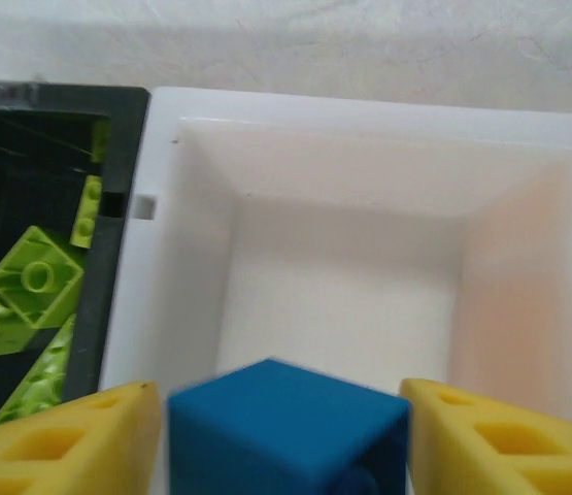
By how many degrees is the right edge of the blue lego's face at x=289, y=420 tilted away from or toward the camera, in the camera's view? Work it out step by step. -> Normal (right, down, forward): [0.01, -0.98, -0.22]
Result: 2 degrees away
